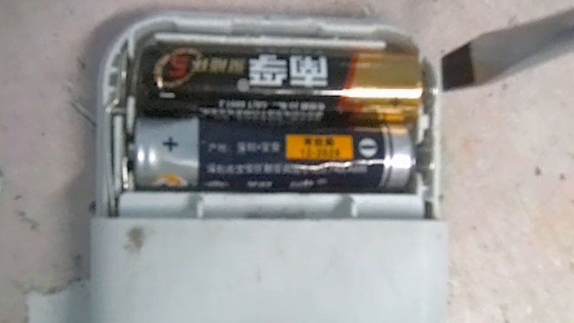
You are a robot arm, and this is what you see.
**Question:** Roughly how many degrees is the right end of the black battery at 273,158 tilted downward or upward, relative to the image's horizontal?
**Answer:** Down by 2 deg

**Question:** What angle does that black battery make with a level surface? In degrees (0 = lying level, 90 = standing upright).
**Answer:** 2 deg

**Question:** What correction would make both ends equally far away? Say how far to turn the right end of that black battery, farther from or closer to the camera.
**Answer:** Turn it closer to the camera by 6 deg

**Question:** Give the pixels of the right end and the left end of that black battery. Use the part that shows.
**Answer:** 415,163 and 132,153

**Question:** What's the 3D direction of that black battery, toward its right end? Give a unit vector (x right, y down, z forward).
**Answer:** x=0.99, y=0.03, z=0.13

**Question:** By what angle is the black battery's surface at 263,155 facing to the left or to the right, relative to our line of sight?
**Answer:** Right by 5 deg

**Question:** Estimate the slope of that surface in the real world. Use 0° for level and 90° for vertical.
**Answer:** 2 deg

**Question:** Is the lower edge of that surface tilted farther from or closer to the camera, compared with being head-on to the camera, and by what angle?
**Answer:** Closer by 6 deg

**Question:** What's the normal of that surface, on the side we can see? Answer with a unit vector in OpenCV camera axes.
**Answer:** x=0.13, y=-0.09, z=-0.99

